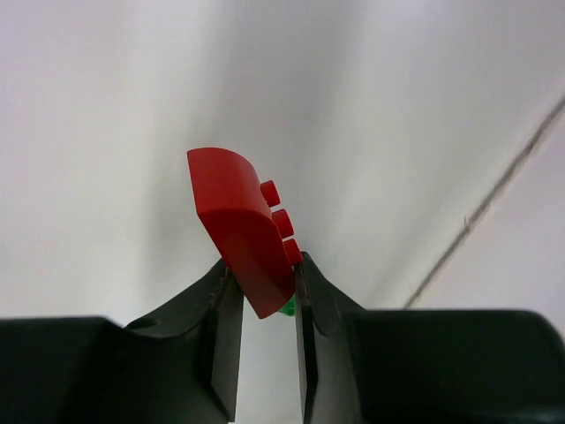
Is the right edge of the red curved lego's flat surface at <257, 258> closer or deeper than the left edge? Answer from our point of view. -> deeper
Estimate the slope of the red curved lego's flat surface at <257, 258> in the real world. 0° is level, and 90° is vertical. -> 18 degrees
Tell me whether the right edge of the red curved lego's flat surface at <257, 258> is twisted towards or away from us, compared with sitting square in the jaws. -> away
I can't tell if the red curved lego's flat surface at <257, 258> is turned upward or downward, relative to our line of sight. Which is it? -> down
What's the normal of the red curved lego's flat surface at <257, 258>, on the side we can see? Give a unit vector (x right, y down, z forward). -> [0.29, 0.71, -0.64]
